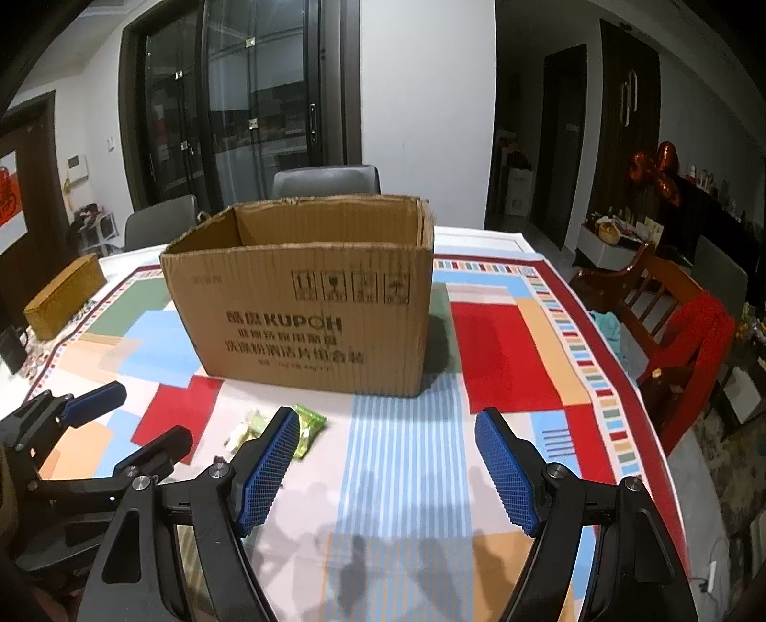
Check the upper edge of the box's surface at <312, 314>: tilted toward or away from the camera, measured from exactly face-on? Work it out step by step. Normal (right, down, forward): x=-0.10, y=0.58, z=-0.81
Result: Toward the camera
